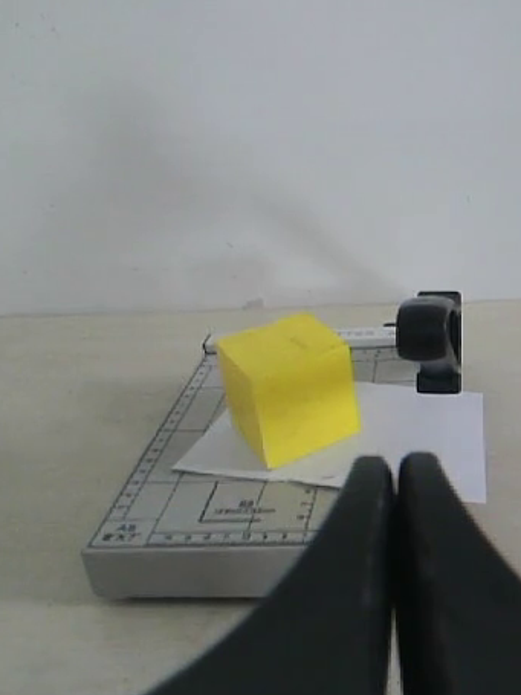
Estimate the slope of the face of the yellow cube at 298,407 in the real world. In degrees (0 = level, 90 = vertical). 90°
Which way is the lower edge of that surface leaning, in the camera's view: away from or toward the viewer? away
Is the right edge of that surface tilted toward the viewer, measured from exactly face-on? no
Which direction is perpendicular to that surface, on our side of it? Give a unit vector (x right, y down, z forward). [0.36, 0.36, -0.86]
